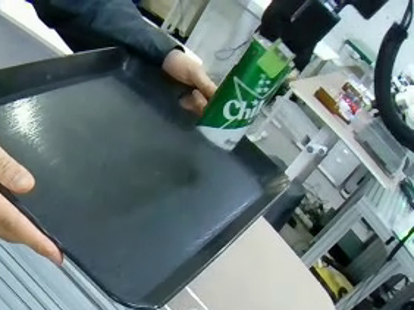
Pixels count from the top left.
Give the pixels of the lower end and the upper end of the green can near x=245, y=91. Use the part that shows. x=209, y=138 and x=279, y=43
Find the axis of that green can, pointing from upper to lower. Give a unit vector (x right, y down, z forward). [-0.51, 0.63, 0.58]
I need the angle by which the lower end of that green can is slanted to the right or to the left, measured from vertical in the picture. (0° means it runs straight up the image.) To the left by 36°.
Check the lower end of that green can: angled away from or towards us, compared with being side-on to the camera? Away from us.
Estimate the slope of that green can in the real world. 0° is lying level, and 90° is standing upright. 80°.
